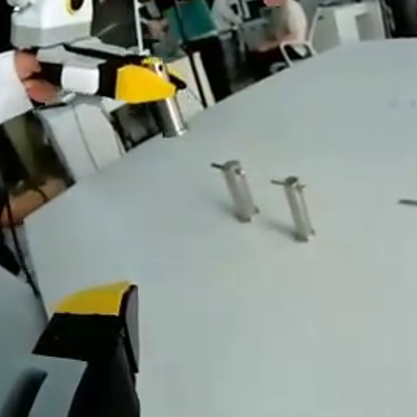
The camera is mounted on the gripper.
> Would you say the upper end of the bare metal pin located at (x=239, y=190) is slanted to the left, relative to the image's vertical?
Yes.
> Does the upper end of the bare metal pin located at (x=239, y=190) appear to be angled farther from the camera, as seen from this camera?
No.
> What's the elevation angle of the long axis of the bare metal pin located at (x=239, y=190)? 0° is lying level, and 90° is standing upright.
89 degrees.
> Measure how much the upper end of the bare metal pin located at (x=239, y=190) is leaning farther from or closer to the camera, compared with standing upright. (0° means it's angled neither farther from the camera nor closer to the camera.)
1 degree farther from the camera.
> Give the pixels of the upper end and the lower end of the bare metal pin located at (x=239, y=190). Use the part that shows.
(x=229, y=158) and (x=249, y=221)
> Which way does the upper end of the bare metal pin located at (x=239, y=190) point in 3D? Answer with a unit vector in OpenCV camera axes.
[-0.32, -0.81, -0.50]
